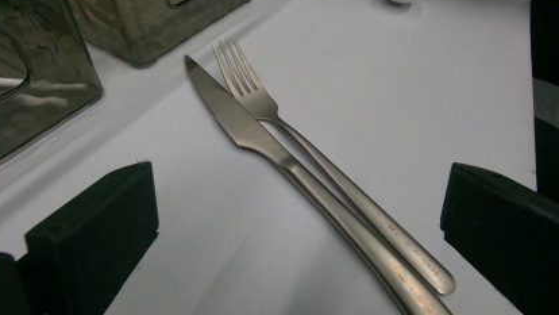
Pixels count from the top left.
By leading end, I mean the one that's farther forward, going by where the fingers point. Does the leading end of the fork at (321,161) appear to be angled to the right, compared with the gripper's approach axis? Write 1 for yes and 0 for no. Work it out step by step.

Ends: upper (208,48); lower (451,292)
Axis, lower to upper (right, down, forward): x=-0.61, y=-0.67, z=0.42
Fingers: x=-0.02, y=-0.32, z=0.95
Result: 0

